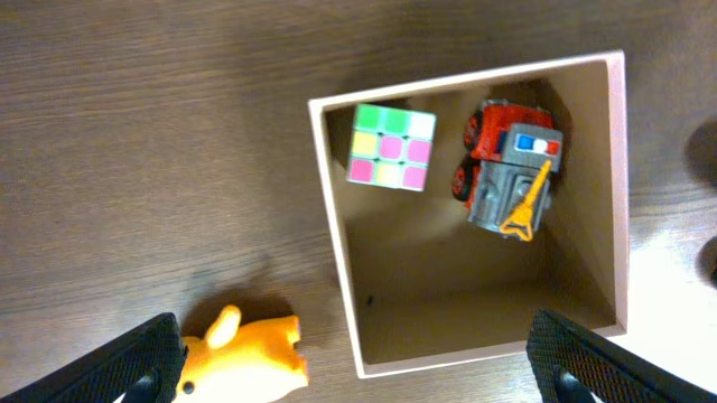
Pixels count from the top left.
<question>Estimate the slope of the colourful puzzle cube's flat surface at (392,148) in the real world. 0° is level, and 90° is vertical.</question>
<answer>4°</answer>
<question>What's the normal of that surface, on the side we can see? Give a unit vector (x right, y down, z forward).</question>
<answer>(0.04, 0.23, -0.97)</answer>
